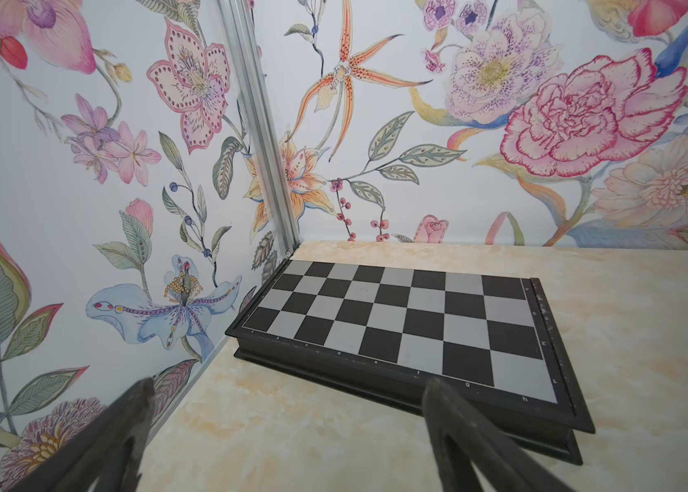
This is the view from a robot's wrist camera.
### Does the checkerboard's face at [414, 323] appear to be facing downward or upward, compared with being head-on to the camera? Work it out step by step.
Normal (right, down, forward): x=-0.13, y=-0.86, z=-0.49
Result: upward

